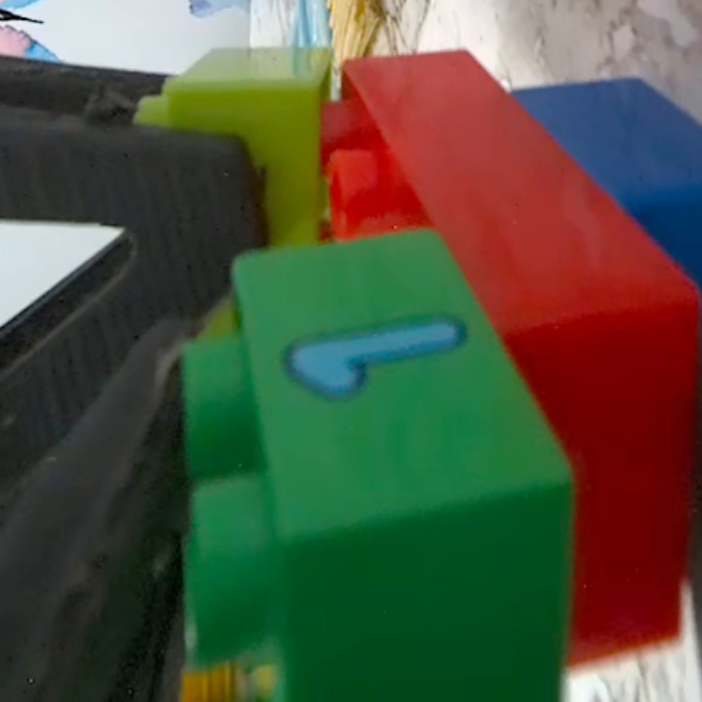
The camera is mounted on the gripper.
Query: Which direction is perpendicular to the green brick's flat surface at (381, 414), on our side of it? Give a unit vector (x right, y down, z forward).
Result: x=-0.06, y=-0.80, z=-0.60
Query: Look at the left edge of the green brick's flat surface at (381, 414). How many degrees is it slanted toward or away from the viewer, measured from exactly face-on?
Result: Away by 5°.
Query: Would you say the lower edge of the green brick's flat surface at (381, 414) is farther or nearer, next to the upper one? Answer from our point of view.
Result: Nearer.
